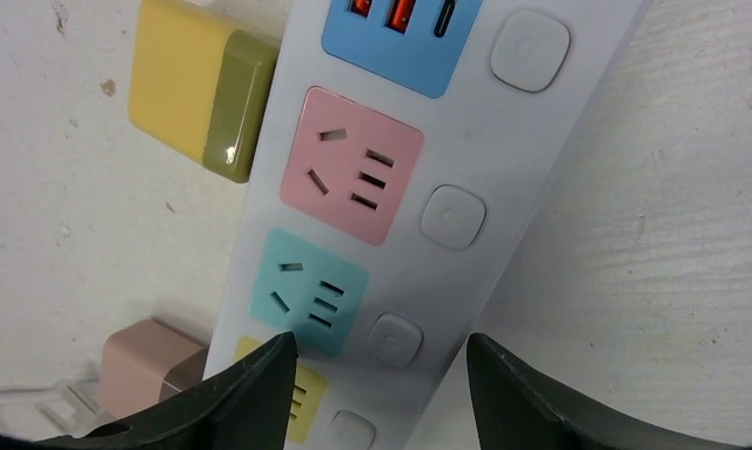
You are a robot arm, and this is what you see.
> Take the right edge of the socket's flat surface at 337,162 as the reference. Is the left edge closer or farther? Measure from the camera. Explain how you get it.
Normal (right, down, forward): x=-0.29, y=0.26, z=-0.92
Result: Farther.
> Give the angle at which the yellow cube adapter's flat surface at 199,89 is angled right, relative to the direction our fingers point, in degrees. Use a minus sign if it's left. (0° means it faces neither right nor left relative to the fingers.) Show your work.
Normal (right, down, forward): x=-0.35, y=0.26, z=-0.90
Fingers: x=0.02, y=-0.67, z=0.74
Result: -22
